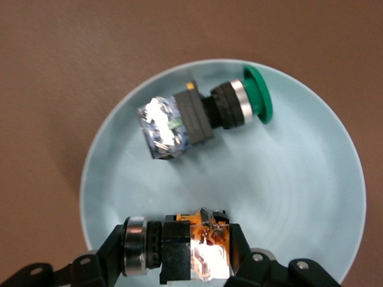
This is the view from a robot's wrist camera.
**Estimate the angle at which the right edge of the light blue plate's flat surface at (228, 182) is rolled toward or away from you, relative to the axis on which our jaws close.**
1° toward me.

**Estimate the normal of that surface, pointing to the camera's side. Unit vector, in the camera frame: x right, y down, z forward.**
[-0.04, 0.01, -1.00]

